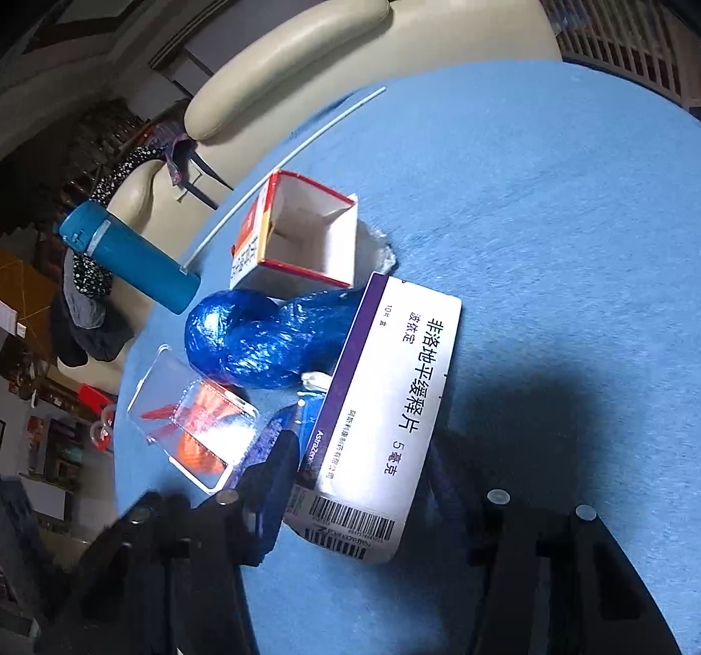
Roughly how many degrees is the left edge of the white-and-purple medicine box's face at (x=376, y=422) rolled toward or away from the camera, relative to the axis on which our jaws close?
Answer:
1° toward the camera
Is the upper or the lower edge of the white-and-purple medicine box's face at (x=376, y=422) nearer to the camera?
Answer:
The lower edge
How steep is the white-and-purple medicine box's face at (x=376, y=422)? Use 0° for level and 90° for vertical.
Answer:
32°
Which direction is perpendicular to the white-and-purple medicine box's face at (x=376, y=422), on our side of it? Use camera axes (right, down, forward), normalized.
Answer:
[-0.01, -0.50, -0.86]
